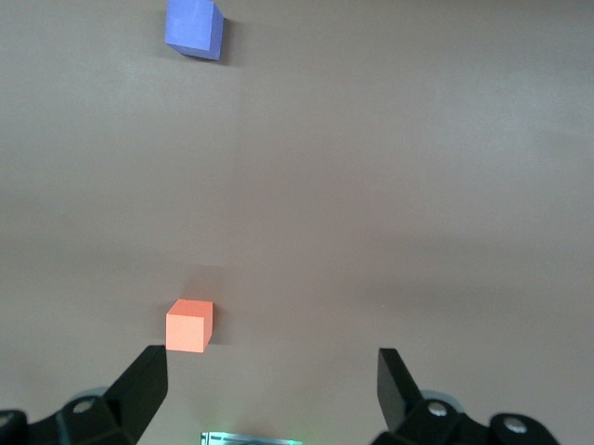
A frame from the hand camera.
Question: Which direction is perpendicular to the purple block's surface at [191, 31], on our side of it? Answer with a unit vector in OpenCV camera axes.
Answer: x=0.00, y=0.40, z=-0.92

